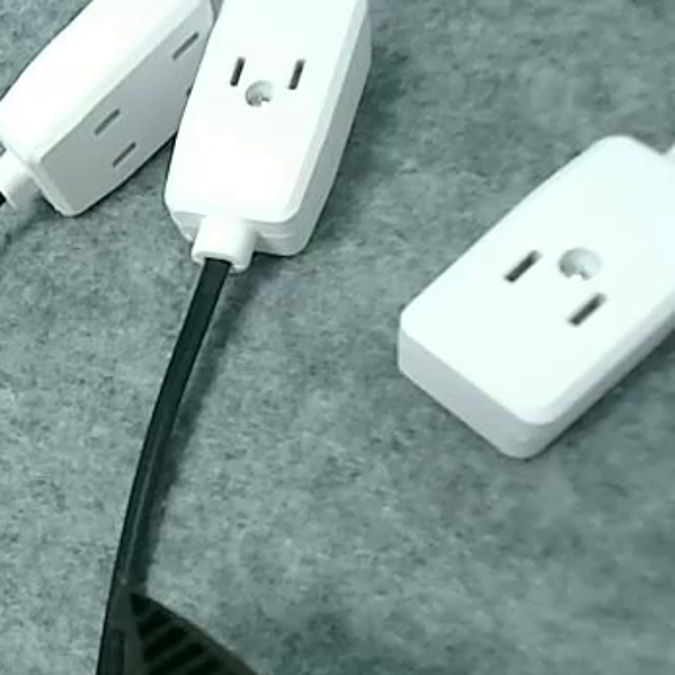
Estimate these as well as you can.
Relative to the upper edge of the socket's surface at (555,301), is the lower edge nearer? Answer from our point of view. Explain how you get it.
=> Normal (right, down, forward): x=-0.07, y=-0.46, z=-0.89
Result: Yep.
